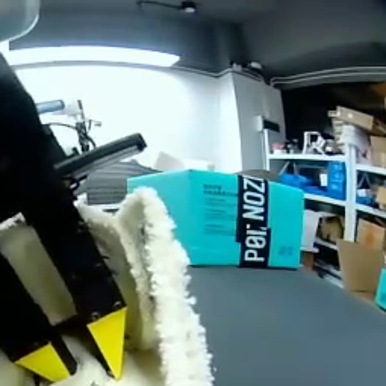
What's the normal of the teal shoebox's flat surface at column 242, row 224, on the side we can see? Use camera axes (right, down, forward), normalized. x=0.43, y=0.00, z=-0.90
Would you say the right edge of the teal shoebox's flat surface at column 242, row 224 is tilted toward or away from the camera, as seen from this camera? away
